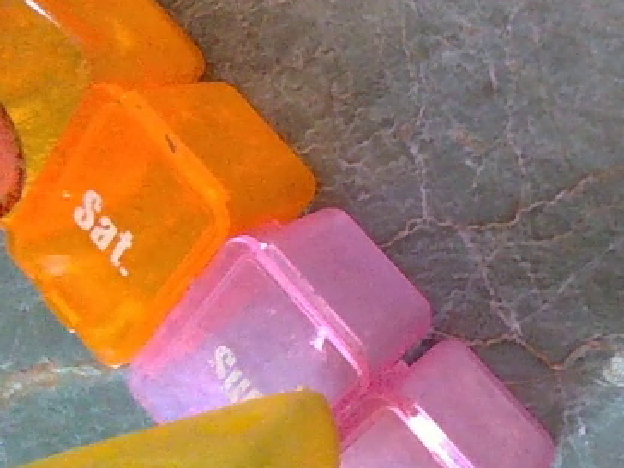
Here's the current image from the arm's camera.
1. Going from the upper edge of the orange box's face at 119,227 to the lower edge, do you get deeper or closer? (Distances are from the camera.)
deeper
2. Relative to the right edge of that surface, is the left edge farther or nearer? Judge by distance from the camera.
farther
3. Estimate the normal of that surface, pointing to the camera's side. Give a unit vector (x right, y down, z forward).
(-0.57, 0.25, -0.78)
